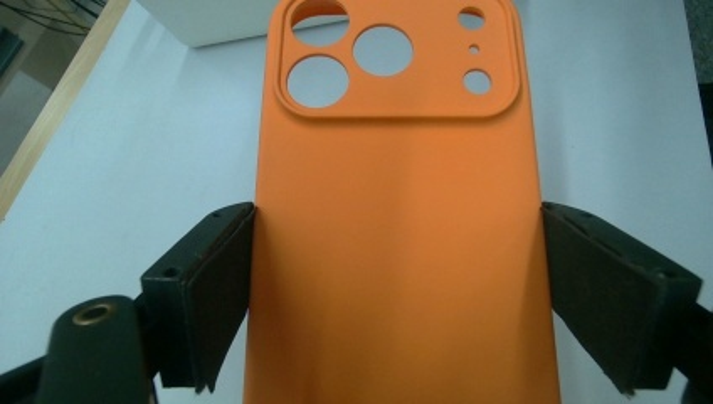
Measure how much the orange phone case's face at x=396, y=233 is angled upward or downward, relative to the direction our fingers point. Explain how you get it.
Normal (right, down, forward): [-0.04, -0.21, -0.98]
Fingers: [0.00, -0.30, 0.95]
Result: 30° up
